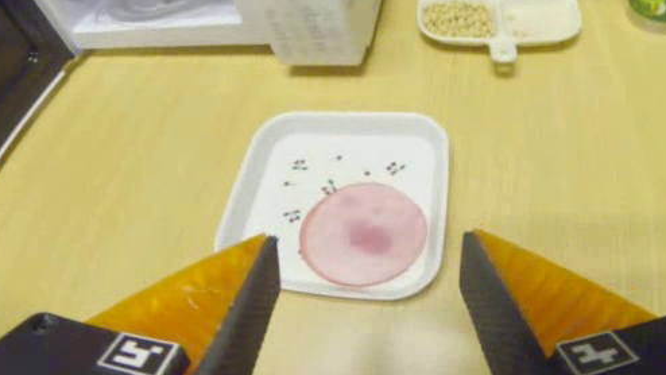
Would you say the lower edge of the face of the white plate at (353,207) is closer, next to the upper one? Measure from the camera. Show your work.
Normal (right, down, forward): (-0.24, -0.47, -0.85)
Result: Yes
